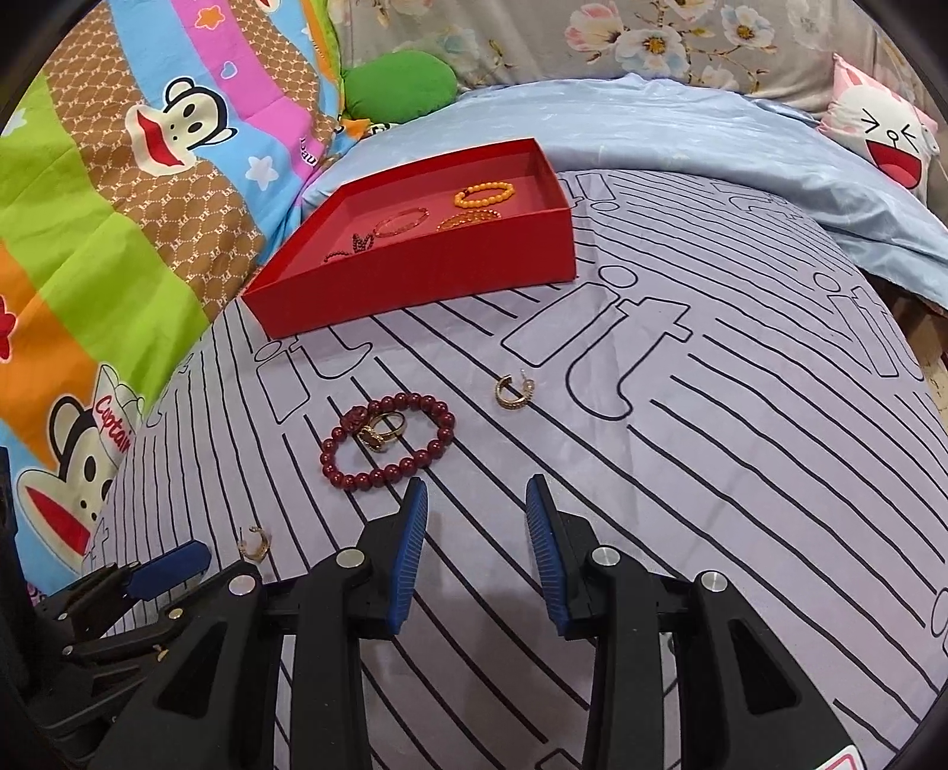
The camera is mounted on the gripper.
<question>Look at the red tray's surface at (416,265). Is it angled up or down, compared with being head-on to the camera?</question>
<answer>down</answer>
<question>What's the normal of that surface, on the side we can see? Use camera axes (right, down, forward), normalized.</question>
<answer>(-0.03, 0.78, -0.62)</answer>
